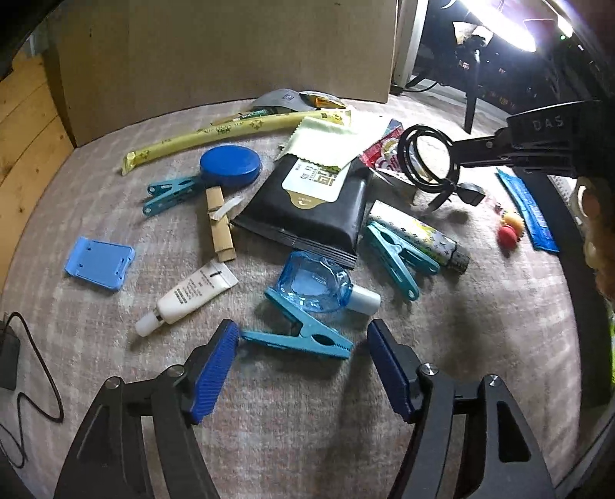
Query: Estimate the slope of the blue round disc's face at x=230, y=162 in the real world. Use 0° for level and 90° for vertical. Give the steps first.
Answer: Normal (right, down, forward): x=0.24, y=-0.58, z=-0.78
Up: x=0.04, y=-0.53, z=-0.85
Result: 12 deg
